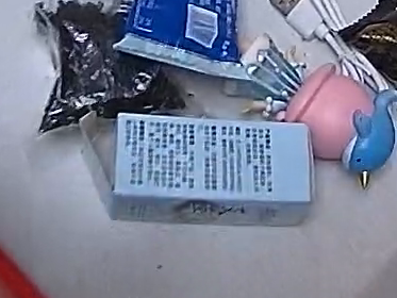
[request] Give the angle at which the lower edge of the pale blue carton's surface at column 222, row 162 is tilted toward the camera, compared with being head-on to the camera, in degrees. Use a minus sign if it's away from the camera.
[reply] 20
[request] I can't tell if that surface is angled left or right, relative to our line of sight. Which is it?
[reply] Right
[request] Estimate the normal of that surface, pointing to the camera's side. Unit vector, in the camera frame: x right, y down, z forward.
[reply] [0.16, -0.34, -0.93]
